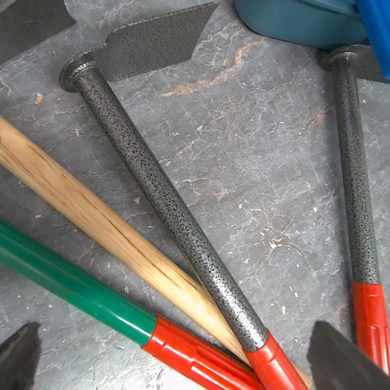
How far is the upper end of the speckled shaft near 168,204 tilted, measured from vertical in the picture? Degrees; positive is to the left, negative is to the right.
33
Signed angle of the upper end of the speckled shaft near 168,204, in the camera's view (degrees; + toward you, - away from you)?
1
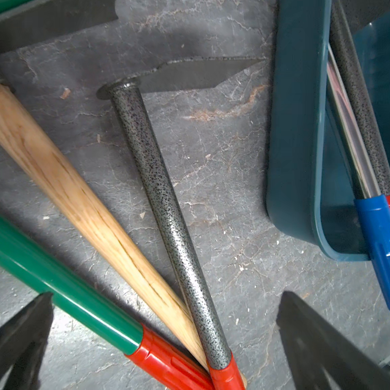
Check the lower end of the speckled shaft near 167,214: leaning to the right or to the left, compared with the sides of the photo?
To the right
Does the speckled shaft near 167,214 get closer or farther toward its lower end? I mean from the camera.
Farther
